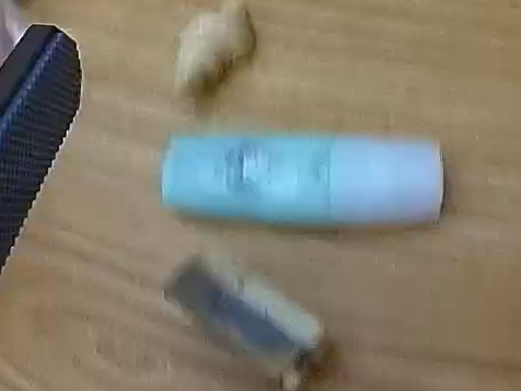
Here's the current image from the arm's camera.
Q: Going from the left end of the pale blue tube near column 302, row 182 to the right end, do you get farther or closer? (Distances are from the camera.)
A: closer
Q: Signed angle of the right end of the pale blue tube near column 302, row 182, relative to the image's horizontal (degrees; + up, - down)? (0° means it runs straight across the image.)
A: -2
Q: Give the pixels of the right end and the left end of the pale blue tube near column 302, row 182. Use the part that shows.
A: column 442, row 182 and column 162, row 173
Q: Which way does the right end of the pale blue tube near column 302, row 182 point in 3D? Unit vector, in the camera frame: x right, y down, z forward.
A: [0.98, 0.05, -0.21]
